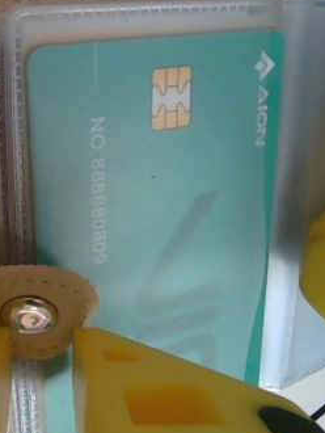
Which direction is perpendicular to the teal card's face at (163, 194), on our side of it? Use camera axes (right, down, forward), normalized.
(0.60, 0.30, -0.74)

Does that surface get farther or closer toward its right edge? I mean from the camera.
farther

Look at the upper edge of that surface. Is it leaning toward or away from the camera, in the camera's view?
toward the camera

